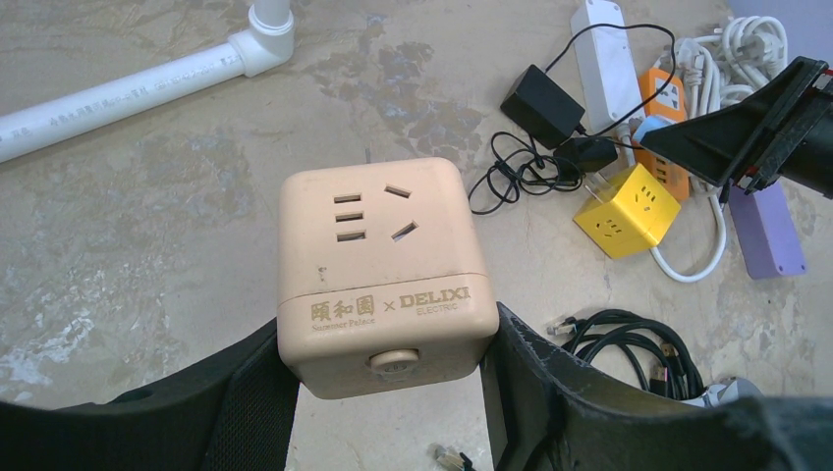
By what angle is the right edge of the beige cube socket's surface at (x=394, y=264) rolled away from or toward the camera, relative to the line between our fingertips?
away from the camera by 2 deg
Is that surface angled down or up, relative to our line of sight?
up
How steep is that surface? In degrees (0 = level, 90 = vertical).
20 deg
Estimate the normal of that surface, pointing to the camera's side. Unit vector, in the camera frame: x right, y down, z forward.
(0.03, -0.50, -0.86)
